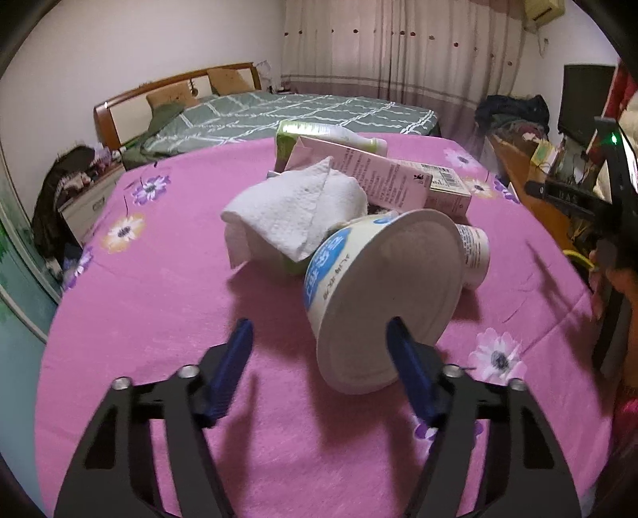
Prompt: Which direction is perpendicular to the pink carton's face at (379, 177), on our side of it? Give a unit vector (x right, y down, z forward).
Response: x=-0.32, y=0.00, z=-0.95

